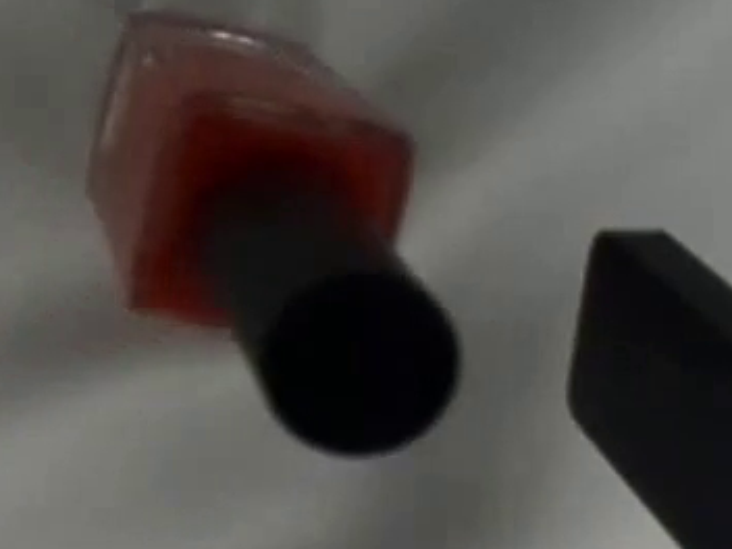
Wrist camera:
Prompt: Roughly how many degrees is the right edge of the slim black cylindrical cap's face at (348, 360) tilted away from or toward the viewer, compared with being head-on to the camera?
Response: away by 5 degrees

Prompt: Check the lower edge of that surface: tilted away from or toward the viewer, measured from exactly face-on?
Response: away

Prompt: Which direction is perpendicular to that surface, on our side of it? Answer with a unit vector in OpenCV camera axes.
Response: [0.09, 0.39, -0.92]

